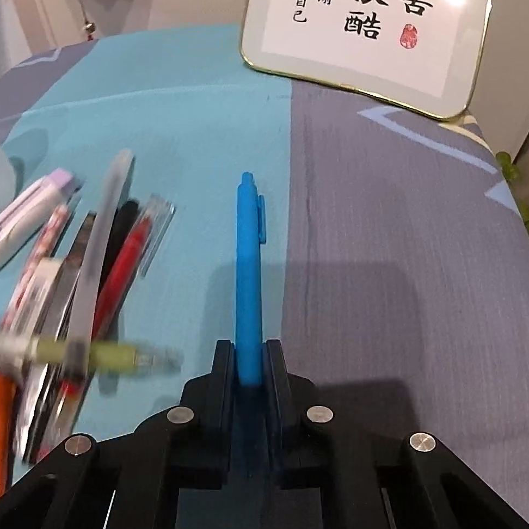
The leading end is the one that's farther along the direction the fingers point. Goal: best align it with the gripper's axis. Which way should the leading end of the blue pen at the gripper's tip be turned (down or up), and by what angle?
turn it 41 deg down
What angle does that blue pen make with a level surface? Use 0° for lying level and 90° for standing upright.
3 deg
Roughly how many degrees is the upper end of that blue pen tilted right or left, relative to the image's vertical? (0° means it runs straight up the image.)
1 deg right
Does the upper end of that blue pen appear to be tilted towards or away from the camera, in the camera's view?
away from the camera
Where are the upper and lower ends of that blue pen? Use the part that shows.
(251, 172) and (246, 386)
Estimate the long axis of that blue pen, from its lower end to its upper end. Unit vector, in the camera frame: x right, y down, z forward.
x=-0.01, y=-0.83, z=0.56
